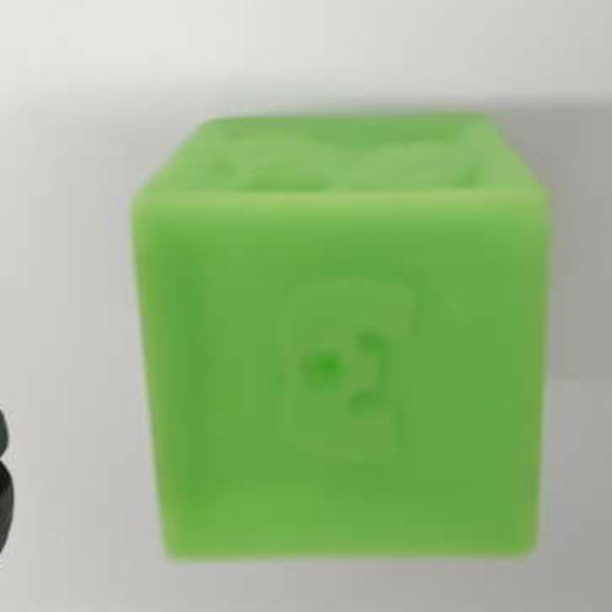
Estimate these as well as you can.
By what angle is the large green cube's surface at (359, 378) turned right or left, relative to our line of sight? 0°
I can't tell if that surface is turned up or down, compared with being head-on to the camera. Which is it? down
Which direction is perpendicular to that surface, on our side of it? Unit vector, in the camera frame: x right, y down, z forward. (-0.06, 0.35, -0.93)
